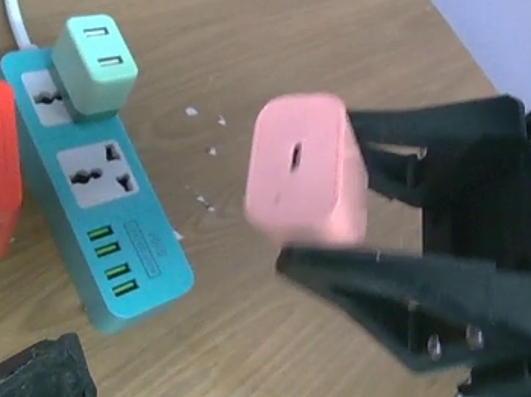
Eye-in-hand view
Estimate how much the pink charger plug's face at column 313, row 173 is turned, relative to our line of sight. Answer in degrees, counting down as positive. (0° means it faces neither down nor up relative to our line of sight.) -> -27
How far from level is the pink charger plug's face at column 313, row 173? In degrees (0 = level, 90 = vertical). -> 39 degrees.
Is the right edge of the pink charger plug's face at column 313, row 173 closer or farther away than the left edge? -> Closer.
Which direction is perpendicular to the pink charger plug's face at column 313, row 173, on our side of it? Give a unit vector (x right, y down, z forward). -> [-0.21, -0.41, -0.89]
